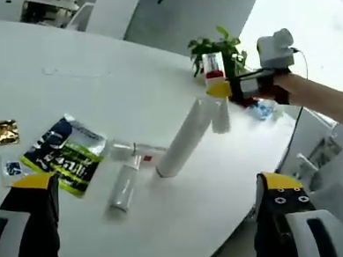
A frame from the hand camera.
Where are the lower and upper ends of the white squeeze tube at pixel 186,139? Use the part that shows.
162,177 and 209,100
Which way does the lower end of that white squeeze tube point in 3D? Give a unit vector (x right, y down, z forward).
x=-0.41, y=0.77, z=0.49
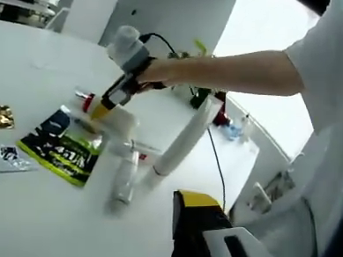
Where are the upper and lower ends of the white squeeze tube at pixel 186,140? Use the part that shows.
216,97 and 152,179
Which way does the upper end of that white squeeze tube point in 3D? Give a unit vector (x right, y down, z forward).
x=0.57, y=-0.76, z=-0.32
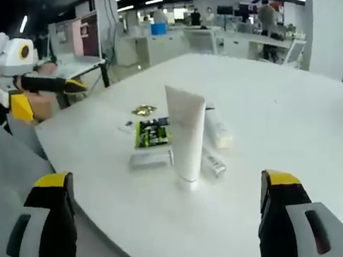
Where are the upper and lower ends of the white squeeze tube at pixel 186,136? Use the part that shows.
183,84 and 189,189
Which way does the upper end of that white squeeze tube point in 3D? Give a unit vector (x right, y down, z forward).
x=-0.10, y=-0.84, z=-0.53
